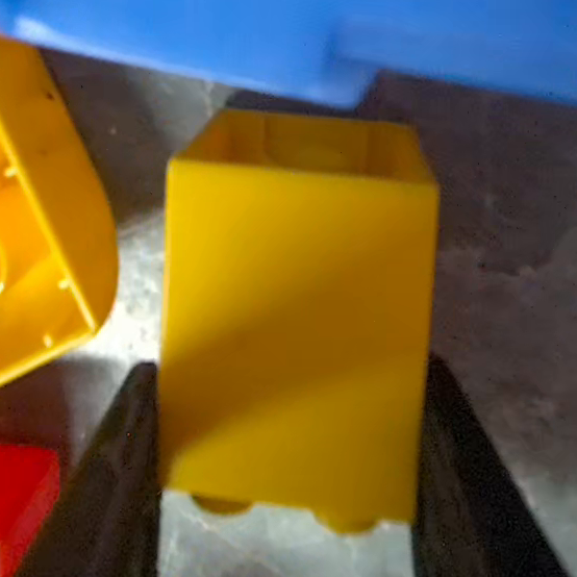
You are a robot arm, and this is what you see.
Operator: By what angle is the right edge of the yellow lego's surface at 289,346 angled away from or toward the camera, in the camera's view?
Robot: toward by 5 degrees
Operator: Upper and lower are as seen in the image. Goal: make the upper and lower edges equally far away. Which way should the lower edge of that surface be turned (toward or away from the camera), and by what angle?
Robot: turn it toward the camera by 29 degrees
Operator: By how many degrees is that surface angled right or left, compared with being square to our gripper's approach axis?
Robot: left by 6 degrees
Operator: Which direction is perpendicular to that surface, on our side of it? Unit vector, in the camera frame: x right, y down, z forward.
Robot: x=-0.08, y=0.42, z=-0.90
